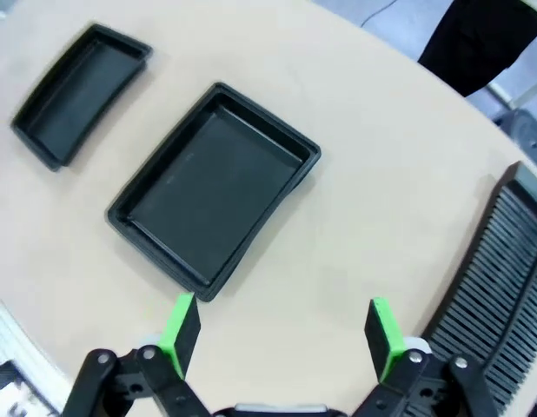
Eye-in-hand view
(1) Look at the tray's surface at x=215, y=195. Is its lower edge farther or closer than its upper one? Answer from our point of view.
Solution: closer
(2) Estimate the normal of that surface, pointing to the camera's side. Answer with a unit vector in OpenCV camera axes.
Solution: (0.02, -0.19, -0.98)
